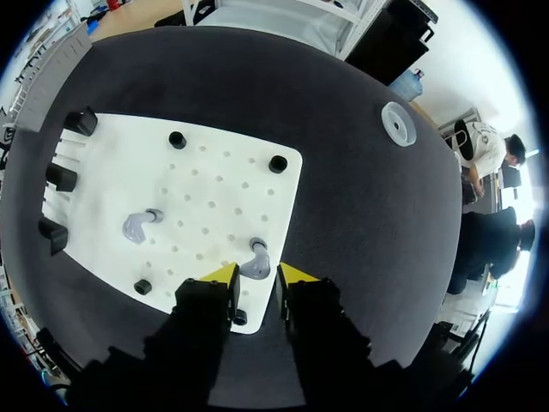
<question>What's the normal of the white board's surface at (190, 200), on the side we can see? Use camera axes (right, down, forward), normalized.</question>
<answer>[0.20, -0.07, -0.98]</answer>
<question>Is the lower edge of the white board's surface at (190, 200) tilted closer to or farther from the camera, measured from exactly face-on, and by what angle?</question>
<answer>6 degrees closer</answer>
